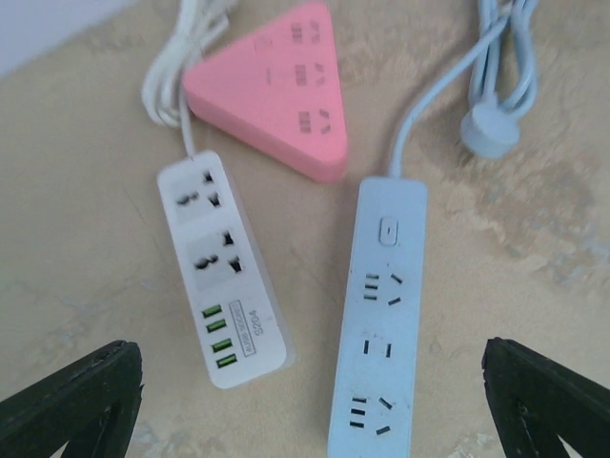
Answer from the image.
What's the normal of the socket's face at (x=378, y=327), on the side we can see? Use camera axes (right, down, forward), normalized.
(-0.12, -0.32, -0.94)
